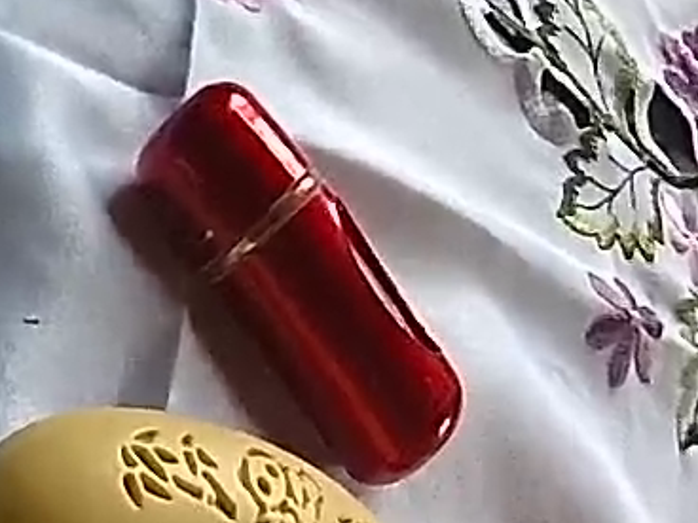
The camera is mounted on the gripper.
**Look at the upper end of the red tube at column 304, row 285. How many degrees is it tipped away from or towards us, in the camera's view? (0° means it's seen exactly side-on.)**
8° towards us

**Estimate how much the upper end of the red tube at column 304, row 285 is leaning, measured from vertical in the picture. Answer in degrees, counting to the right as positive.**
-35

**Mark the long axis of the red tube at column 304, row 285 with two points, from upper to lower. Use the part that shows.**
column 173, row 112 and column 422, row 465

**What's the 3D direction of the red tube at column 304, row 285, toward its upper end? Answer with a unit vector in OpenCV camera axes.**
(-0.62, -0.77, -0.14)

